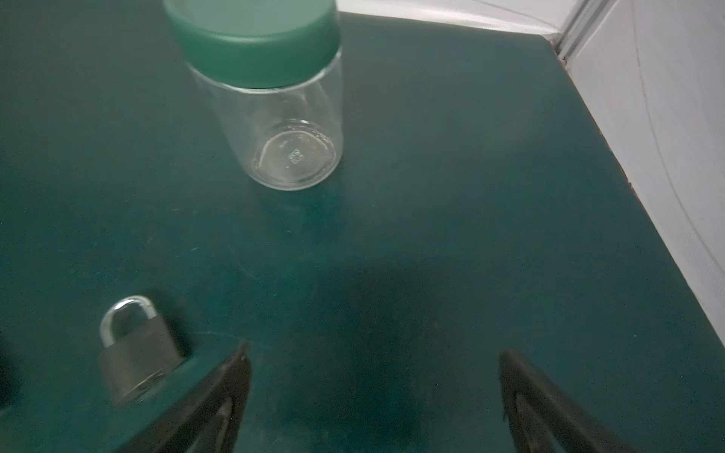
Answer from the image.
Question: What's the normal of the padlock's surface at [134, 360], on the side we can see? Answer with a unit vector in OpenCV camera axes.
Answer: (0.03, -0.44, -0.90)

